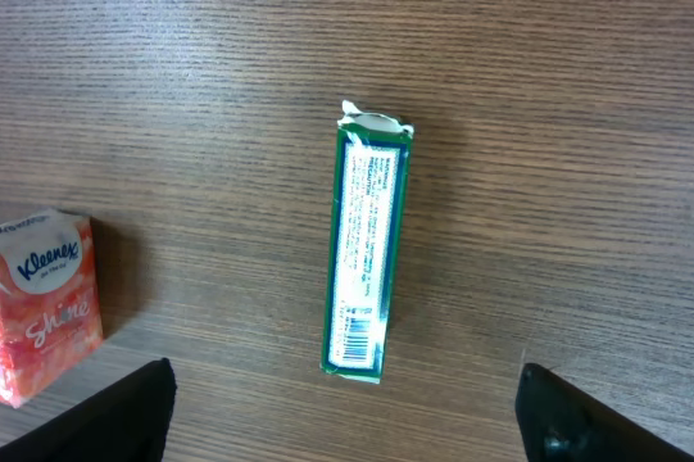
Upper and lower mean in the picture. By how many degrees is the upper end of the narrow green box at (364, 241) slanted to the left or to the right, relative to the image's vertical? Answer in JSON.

{"direction": "right", "degrees": 5}

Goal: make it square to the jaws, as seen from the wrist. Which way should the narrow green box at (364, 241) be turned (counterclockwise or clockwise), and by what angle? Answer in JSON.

{"turn": "CCW", "degrees": 4}

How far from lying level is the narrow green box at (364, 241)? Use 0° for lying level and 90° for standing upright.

0°.

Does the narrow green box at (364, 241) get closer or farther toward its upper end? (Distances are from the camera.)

Closer.

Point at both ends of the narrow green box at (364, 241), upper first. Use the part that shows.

(377, 104) and (351, 379)

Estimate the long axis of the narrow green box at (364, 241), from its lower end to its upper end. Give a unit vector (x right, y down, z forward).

x=0.07, y=-0.94, z=-0.34

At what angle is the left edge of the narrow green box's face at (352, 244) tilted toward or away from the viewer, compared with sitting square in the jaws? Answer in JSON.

{"direction": "away", "degrees": 6}

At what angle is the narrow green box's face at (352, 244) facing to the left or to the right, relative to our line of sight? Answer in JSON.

{"direction": "left", "degrees": 6}

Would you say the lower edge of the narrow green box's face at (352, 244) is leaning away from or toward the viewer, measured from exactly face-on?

Away.

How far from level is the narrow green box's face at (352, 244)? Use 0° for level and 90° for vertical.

5°.

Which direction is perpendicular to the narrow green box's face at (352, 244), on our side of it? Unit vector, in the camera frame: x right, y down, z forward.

x=-0.10, y=0.34, z=-0.94

